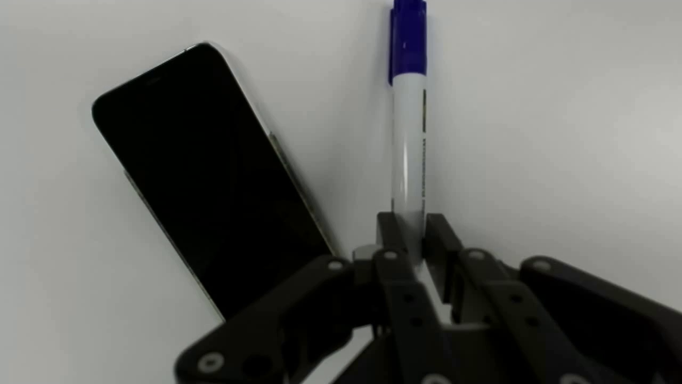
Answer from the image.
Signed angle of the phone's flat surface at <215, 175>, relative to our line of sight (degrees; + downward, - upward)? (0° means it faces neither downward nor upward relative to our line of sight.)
11
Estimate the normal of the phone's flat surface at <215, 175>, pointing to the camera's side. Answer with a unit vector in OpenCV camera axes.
[0.04, 0.22, -0.97]
